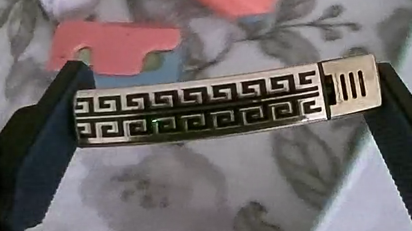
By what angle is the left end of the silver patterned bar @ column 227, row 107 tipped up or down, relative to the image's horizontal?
9 deg down.
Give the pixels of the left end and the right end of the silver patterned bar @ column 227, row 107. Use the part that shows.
column 74, row 122 and column 378, row 77
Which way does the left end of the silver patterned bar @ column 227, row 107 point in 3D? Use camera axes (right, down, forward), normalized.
[-0.99, 0.14, 0.03]
